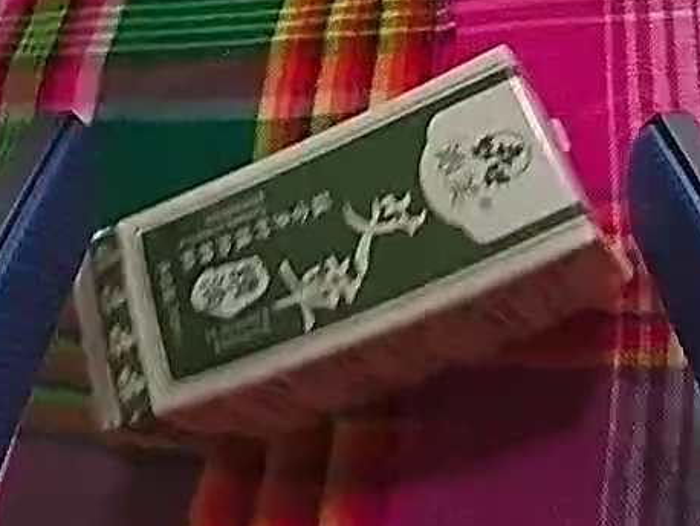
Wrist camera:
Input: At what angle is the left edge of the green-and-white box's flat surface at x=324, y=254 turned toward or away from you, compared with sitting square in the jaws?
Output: Away by 21 degrees
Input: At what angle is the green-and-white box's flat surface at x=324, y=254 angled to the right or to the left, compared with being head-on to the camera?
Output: Left by 23 degrees
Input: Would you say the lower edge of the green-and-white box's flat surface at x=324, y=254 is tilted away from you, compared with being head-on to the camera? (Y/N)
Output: N
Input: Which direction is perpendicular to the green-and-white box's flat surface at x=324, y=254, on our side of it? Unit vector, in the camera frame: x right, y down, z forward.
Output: x=-0.35, y=-0.25, z=-0.90
